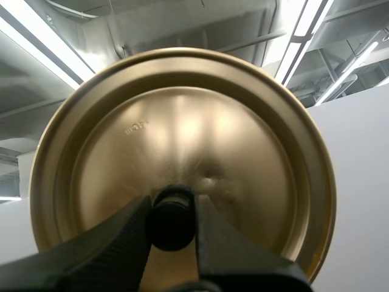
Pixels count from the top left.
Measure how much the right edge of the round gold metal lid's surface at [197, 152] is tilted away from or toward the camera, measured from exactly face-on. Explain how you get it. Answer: Normal (right, down, forward): (-0.05, -0.01, -1.00)
Result: Toward the camera by 2°.
